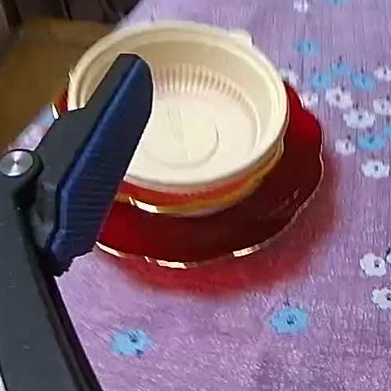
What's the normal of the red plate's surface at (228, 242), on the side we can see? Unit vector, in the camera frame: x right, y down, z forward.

[-0.06, -0.54, -0.84]

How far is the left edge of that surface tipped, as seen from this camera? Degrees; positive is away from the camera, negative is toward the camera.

2

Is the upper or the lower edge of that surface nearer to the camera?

The lower edge.

